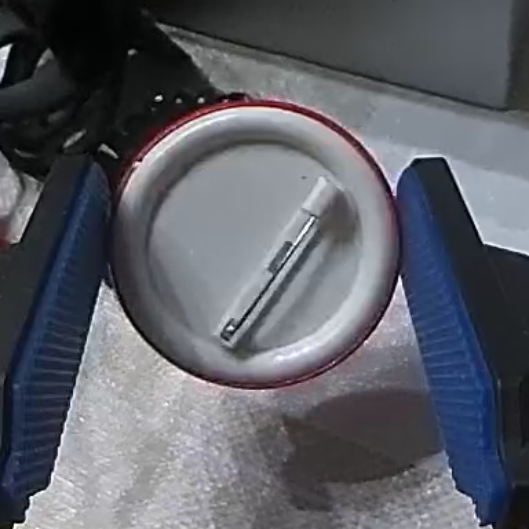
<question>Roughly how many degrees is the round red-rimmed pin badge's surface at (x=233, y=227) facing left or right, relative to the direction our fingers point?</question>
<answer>Left by 6 deg</answer>
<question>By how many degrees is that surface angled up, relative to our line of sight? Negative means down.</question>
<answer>0</answer>
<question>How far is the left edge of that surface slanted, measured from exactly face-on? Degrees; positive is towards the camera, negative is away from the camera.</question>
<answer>-7</answer>
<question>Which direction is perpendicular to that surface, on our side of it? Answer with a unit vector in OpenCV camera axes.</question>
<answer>[-0.08, 0.05, -1.00]</answer>
